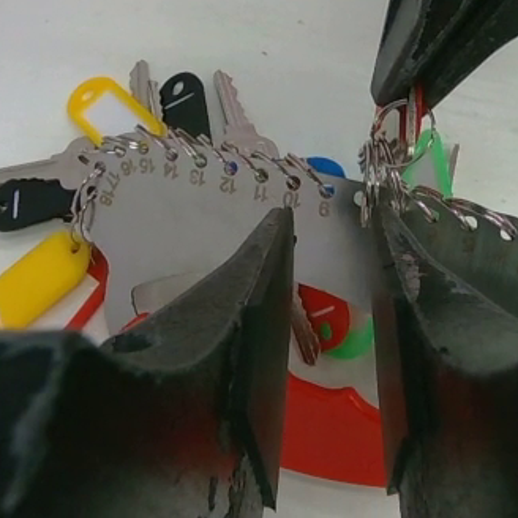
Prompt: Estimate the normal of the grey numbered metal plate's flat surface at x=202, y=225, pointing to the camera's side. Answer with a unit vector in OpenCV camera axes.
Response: [-0.40, 0.18, -0.90]

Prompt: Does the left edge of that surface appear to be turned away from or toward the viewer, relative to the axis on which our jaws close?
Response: away from the viewer

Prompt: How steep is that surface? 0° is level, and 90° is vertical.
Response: 29°

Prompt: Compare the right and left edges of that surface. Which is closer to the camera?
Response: the right edge

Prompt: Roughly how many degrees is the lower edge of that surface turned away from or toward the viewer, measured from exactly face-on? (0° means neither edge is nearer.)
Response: 8° away from the viewer

